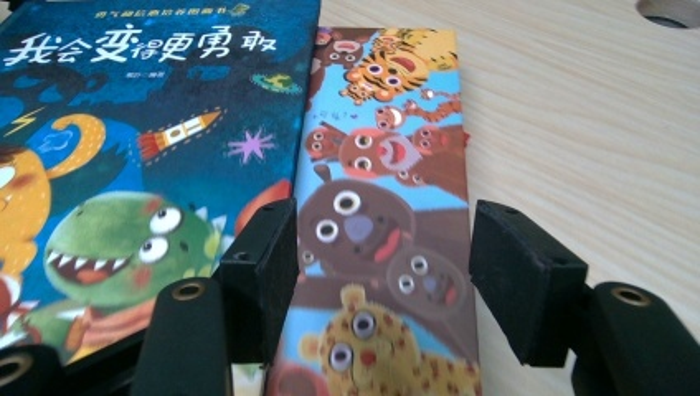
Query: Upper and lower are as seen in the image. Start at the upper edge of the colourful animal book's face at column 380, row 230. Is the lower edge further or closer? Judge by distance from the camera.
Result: closer
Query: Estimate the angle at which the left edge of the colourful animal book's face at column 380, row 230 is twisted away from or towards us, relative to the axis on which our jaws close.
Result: 3° away
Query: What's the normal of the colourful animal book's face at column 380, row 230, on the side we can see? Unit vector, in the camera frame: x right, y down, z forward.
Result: [-0.05, -0.56, -0.83]
